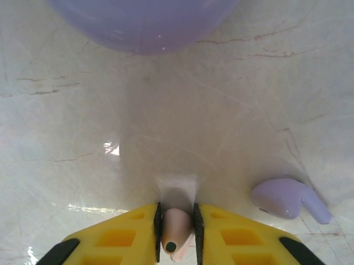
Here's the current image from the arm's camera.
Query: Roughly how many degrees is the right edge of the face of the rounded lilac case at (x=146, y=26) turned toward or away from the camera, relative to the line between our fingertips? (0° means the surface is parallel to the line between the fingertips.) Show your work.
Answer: Normal (right, down, forward): x=-0.06, y=0.46, z=-0.89
Line between the fingertips: x=1.00, y=-0.01, z=0.00
Result: 4 degrees toward the camera.
